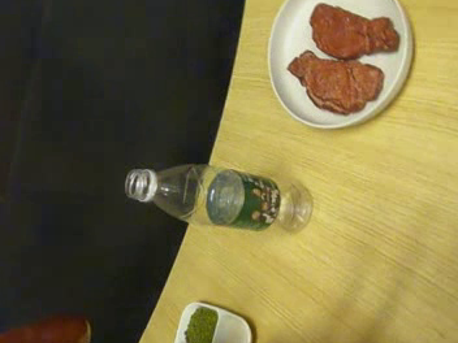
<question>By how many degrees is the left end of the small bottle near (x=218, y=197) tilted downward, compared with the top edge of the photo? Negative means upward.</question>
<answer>-9</answer>
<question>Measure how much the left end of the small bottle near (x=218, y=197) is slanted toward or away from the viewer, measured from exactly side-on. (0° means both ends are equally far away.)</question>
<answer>toward by 37°</answer>
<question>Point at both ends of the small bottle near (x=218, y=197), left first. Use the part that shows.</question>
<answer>(x=125, y=183) and (x=311, y=212)</answer>
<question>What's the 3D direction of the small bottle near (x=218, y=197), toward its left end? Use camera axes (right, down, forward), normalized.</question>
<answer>x=-0.80, y=-0.16, z=-0.58</answer>
